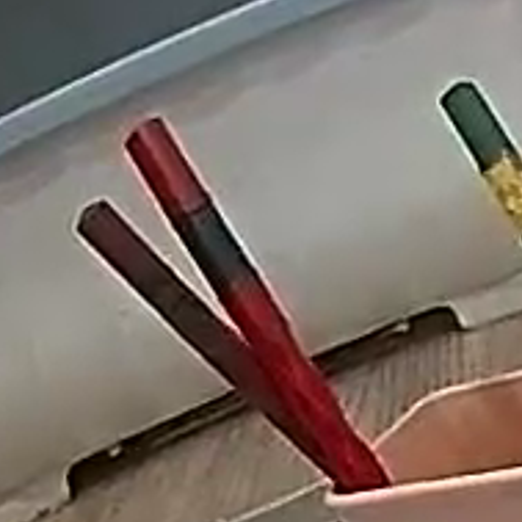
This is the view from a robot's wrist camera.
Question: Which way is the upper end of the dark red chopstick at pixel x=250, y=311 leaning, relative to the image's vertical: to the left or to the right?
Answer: left

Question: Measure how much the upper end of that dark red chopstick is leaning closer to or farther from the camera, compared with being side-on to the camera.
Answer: 1° farther

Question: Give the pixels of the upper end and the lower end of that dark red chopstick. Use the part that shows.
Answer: x=141, y=121 and x=367, y=498

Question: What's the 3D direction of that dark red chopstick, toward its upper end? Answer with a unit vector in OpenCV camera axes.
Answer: [-0.55, -0.83, 0.04]

